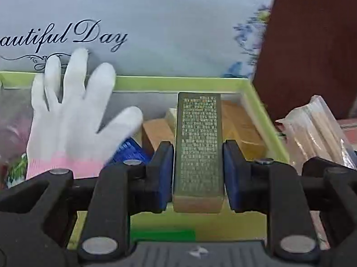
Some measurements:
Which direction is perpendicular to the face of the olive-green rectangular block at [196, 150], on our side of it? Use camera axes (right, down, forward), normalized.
x=-0.06, y=-0.50, z=-0.86
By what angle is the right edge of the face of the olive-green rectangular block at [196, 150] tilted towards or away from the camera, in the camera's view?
1° towards
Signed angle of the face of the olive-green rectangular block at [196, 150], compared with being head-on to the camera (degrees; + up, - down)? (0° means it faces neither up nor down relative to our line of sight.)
27
